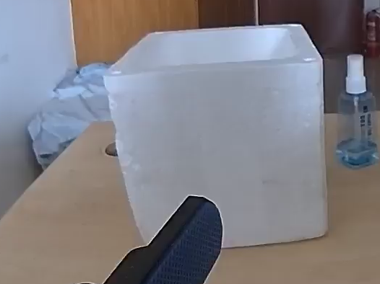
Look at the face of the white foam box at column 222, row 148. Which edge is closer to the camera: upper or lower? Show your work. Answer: Normal (right, down, forward): (-0.13, 0.41, -0.90)
Result: The upper edge.
